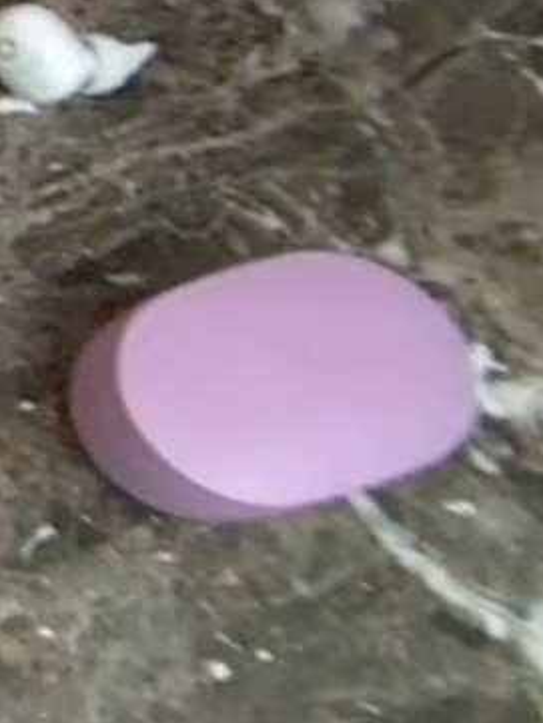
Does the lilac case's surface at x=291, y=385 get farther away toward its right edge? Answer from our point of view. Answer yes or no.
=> yes
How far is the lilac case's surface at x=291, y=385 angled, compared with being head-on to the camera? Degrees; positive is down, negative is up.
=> -20
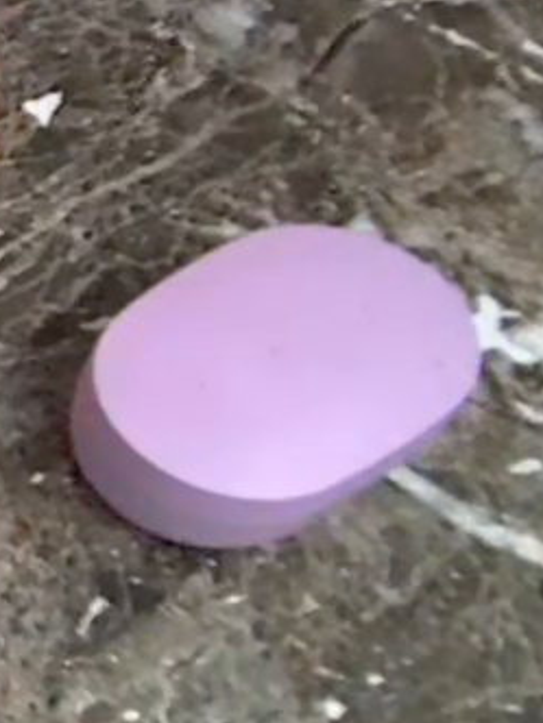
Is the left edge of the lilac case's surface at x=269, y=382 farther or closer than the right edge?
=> closer
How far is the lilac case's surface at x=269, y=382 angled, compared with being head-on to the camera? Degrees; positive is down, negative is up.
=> -32
